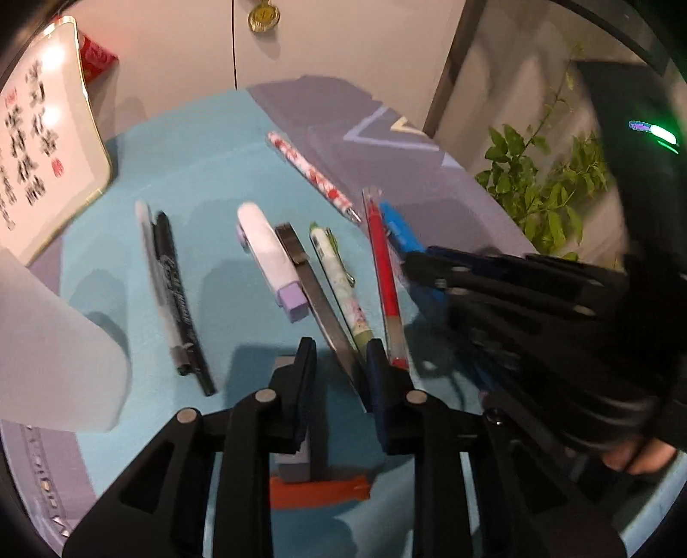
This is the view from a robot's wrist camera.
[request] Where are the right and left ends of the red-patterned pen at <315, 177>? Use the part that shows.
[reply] <360, 223> and <268, 133>
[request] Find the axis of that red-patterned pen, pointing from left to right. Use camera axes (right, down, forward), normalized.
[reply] (0.61, 0.74, -0.29)
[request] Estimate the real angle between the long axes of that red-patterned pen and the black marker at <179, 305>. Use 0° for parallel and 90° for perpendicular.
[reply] 7°
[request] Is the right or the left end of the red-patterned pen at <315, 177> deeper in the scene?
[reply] left
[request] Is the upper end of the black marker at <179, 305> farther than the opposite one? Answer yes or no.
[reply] yes
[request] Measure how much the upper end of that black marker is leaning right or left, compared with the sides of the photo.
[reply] left by 15°
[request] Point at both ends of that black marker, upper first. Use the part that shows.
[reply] <160, 212> and <211, 395>
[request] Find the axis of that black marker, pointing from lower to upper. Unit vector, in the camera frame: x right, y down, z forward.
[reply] (-0.51, -0.79, 0.34)
